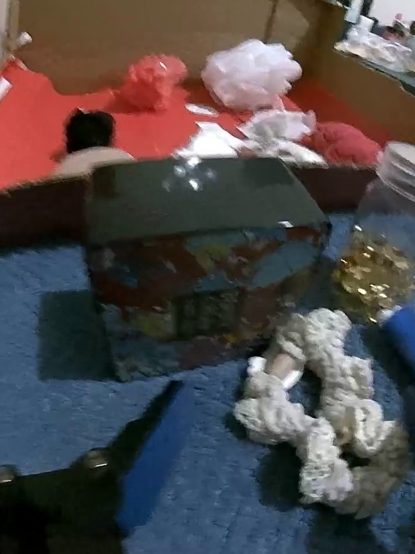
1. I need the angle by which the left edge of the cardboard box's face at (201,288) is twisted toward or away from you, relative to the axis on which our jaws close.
24 degrees toward me.
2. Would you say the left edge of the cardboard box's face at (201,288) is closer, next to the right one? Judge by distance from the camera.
Yes.
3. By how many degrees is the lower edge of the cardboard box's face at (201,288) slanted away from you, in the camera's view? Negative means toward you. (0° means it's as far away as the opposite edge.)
48
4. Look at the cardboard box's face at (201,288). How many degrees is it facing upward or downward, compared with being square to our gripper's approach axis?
38 degrees downward.
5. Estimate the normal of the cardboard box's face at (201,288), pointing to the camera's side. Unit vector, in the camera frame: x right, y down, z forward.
(0.25, 0.70, -0.66)
